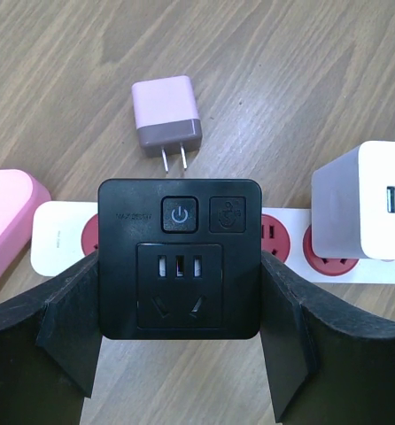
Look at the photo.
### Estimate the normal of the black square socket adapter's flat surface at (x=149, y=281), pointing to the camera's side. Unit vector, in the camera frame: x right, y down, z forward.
x=0.03, y=-0.07, z=-1.00

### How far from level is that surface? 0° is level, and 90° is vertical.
3°

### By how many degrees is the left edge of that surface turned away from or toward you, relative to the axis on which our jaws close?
toward by 2°

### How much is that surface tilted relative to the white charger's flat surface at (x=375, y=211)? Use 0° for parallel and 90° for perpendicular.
4°

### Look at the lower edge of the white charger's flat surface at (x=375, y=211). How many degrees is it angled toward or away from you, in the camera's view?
toward by 9°

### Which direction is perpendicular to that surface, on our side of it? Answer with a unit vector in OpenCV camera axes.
x=0.05, y=-0.13, z=-0.99

